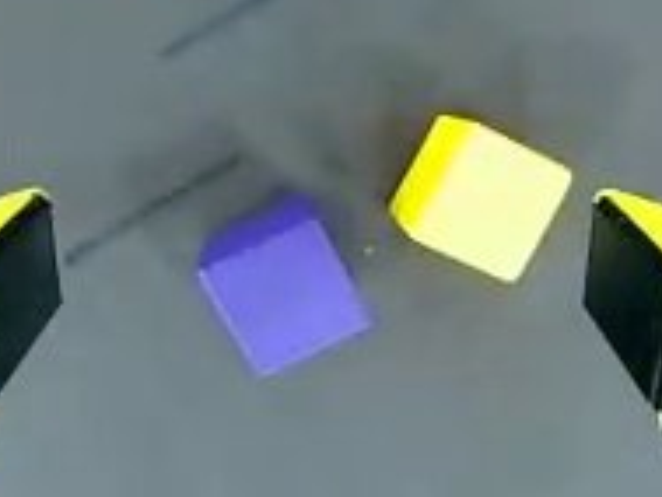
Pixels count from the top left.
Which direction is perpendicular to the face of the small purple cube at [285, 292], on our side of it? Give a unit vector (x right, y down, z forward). (0.08, 0.26, -0.96)
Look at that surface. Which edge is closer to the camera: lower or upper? Upper.
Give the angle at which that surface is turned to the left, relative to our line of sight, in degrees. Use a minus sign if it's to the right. -1
